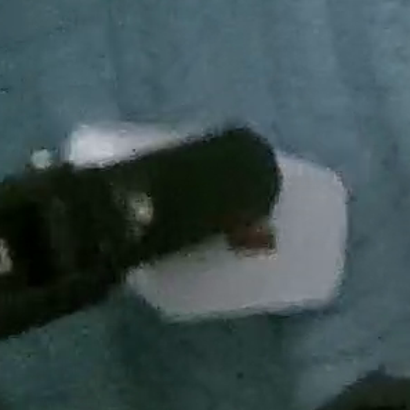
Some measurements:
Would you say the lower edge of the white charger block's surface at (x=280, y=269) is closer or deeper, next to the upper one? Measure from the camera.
Deeper
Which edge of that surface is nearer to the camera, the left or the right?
Left
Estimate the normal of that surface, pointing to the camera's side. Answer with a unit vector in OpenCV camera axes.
(0.50, 0.24, -0.83)
